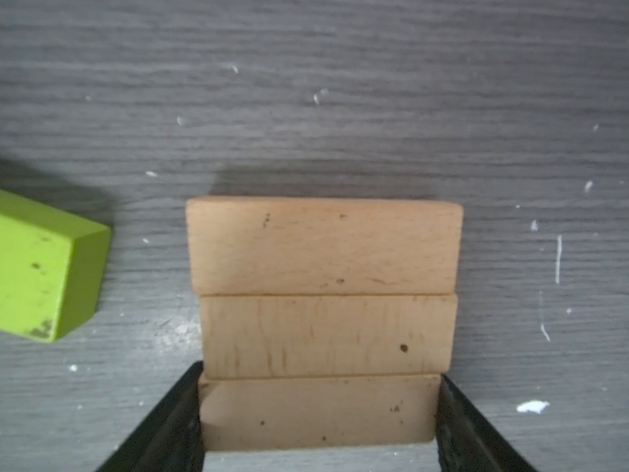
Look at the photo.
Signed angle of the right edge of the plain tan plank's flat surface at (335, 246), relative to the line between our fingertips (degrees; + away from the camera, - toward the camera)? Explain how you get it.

Normal (right, down, forward): [-0.01, 0.19, -0.98]
Line between the fingertips: [1.00, 0.00, -0.07]
Result: 3

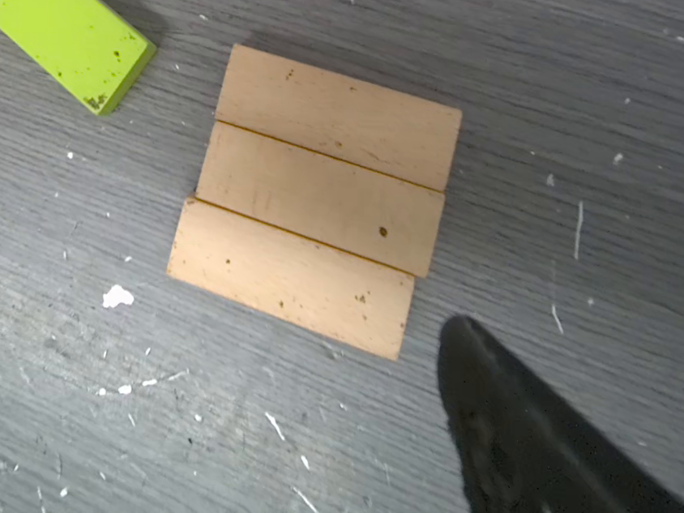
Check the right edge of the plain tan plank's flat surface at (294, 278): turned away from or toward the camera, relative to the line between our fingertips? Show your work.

Normal (right, down, forward): [0.09, 0.23, -0.97]
Line between the fingertips: [0.97, -0.05, 0.25]
Result: toward

